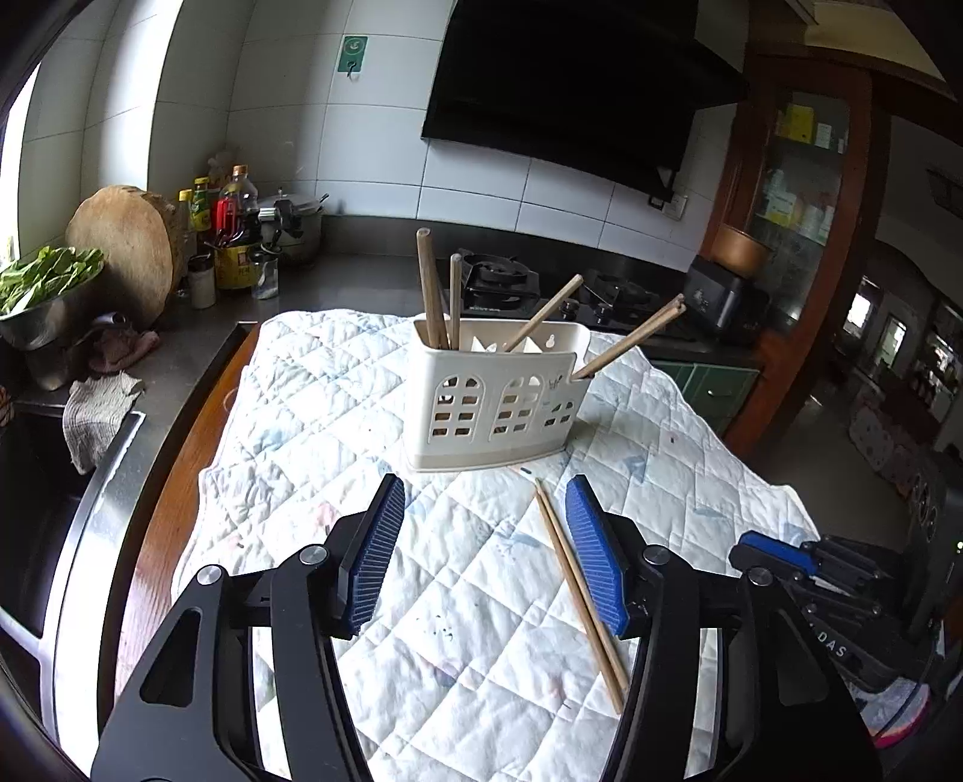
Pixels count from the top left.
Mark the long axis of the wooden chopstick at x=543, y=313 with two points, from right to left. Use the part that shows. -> x=581, y=276 and x=504, y=351
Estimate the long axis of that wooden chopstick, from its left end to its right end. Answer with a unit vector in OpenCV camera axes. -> [0.63, -0.59, -0.51]
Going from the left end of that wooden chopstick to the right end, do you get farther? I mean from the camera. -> No.
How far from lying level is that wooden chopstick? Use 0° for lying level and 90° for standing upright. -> 61 deg.
